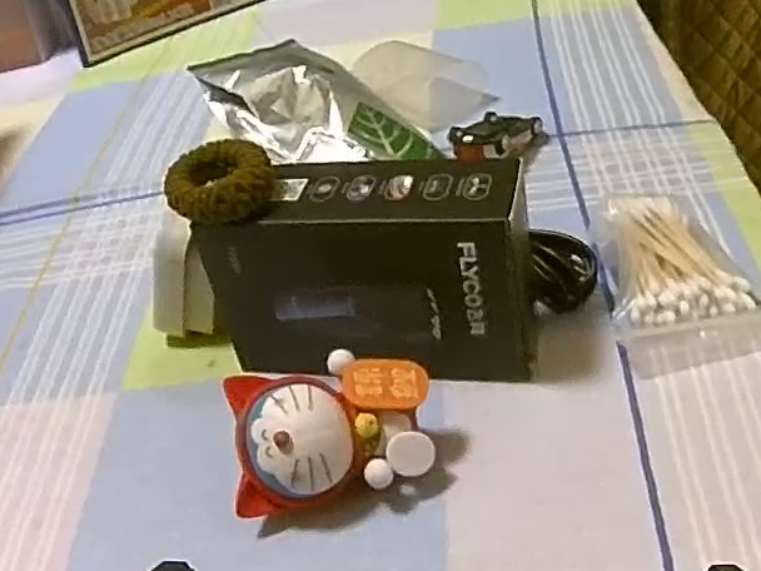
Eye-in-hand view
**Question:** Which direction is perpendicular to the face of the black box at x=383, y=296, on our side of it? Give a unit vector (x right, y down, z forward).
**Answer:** (-0.25, 0.59, -0.77)

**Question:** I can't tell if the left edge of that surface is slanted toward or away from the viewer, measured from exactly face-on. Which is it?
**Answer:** away

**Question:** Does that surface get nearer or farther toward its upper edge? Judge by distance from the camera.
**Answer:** nearer

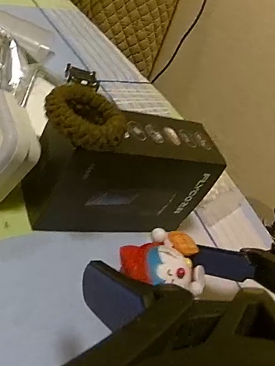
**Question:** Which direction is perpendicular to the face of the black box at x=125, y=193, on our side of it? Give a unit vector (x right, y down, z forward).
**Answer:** (0.35, 0.74, -0.57)

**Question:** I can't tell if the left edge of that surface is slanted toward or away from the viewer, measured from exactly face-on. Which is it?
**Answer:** toward

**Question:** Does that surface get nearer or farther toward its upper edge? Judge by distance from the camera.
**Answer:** nearer

